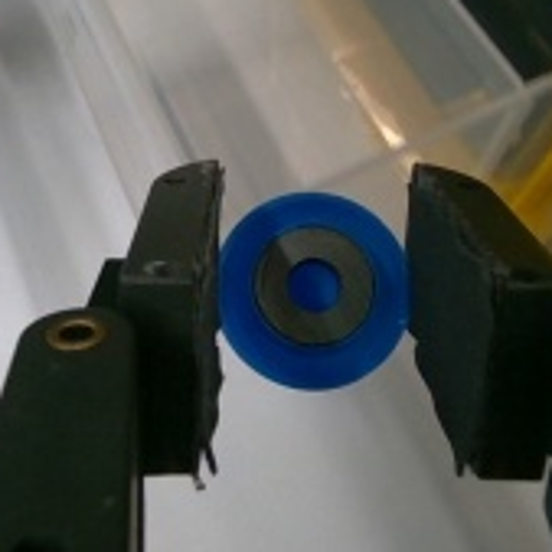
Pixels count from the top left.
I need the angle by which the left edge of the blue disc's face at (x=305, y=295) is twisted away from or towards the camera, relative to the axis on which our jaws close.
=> Away from the camera by 1°.
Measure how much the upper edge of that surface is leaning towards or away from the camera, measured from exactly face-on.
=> Towards the camera by 5°.
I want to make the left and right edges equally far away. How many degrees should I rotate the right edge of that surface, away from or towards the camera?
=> Turn it towards the camera by 4°.
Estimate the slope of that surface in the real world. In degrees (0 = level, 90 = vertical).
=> 21°.
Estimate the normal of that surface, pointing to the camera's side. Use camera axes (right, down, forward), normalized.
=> x=0.03, y=0.05, z=-1.00
